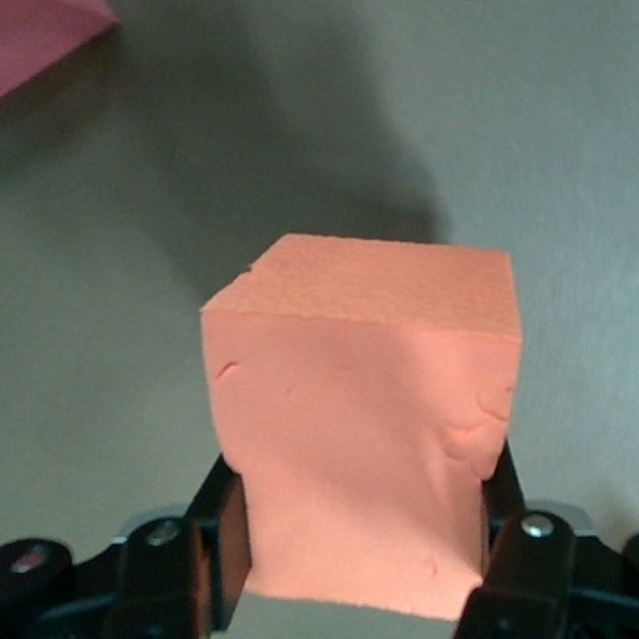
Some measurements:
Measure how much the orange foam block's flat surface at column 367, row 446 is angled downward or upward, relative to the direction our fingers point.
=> Down by 13°
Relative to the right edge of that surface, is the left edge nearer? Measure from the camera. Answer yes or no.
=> No
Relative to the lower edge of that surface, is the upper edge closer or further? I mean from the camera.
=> Closer
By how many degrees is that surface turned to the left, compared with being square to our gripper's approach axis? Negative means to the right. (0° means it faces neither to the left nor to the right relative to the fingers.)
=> 5
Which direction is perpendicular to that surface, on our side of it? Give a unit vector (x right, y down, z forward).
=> (-0.19, 0.47, -0.86)
